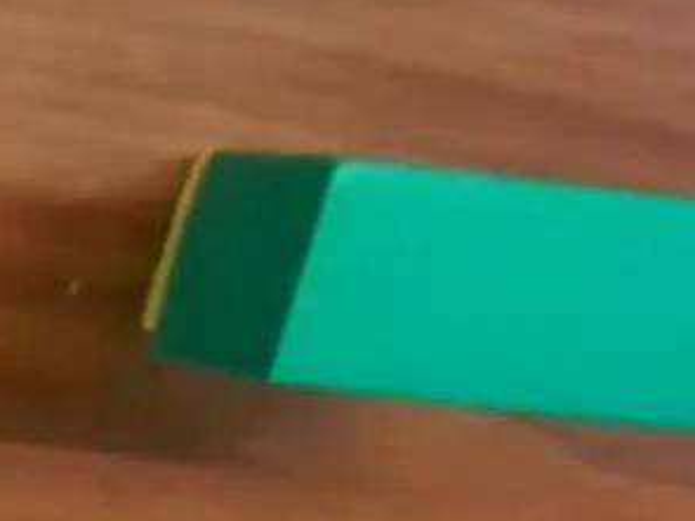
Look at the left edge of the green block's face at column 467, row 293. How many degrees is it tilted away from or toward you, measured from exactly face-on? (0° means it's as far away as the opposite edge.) Toward me by 35°
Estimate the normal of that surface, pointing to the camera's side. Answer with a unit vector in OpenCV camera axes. [0.53, 0.15, -0.84]
